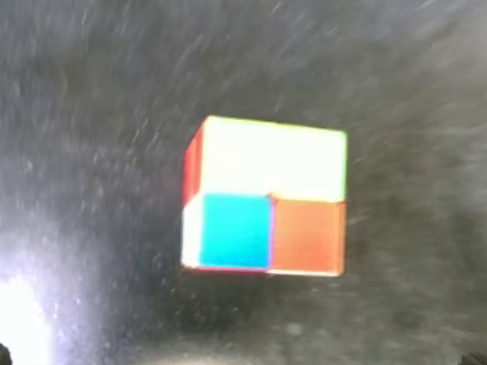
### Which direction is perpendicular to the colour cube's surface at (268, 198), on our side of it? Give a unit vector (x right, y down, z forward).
x=0.21, y=-0.14, z=-0.97

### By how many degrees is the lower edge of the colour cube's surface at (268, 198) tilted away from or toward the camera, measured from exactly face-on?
Toward by 6°

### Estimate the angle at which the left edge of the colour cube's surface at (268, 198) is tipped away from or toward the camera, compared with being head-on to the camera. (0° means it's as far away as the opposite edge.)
Toward by 15°

